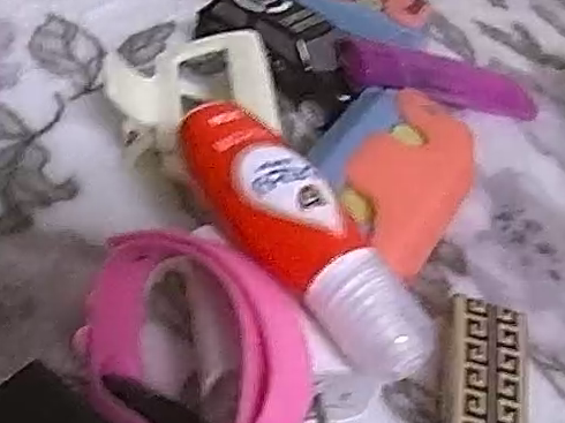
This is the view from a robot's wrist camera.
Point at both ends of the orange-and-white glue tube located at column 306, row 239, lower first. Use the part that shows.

column 414, row 374 and column 184, row 117

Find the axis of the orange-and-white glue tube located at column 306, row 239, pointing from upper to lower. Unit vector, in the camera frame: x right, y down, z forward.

[0.61, 0.67, -0.43]

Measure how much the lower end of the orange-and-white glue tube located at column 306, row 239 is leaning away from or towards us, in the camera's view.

towards by 24°

